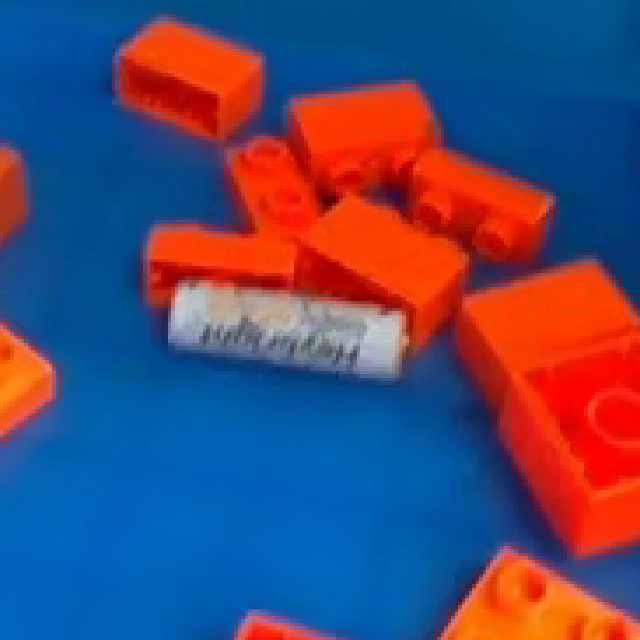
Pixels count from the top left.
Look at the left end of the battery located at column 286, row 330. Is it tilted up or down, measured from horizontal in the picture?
up
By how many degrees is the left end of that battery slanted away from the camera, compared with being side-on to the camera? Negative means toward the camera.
5
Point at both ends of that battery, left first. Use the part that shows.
column 169, row 313 and column 404, row 348
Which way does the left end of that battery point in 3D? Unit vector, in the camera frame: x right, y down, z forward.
(-0.99, -0.14, 0.07)
